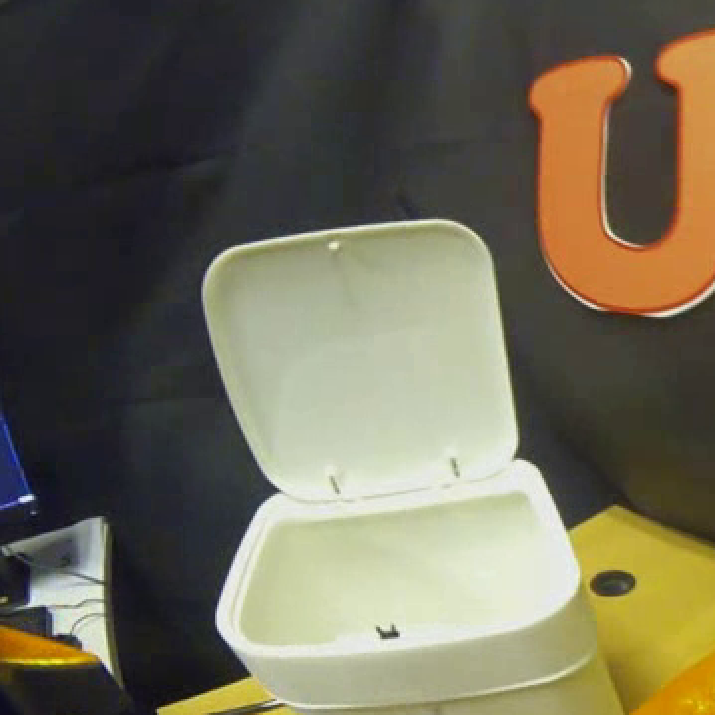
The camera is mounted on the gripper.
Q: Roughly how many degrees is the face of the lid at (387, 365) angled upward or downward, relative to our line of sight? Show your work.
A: Normal (right, down, forward): [-0.10, 0.37, -0.93]
Result: downward by 22 degrees
